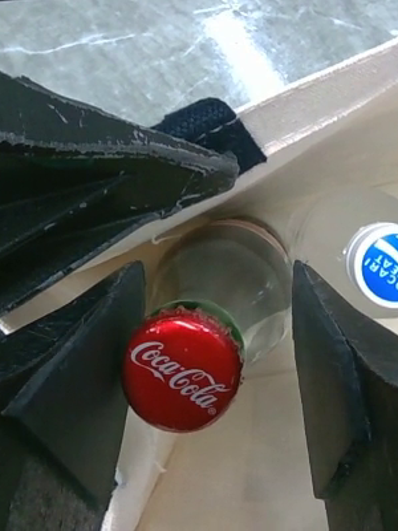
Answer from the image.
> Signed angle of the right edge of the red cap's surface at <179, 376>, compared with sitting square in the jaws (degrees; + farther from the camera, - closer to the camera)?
-1
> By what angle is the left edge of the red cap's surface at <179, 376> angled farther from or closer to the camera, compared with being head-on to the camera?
8 degrees farther
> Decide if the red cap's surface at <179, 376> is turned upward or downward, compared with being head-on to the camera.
Down
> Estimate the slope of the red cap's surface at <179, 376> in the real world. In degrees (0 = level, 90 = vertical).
4 degrees
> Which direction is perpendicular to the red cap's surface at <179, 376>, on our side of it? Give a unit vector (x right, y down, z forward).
[-0.10, 0.14, -0.98]
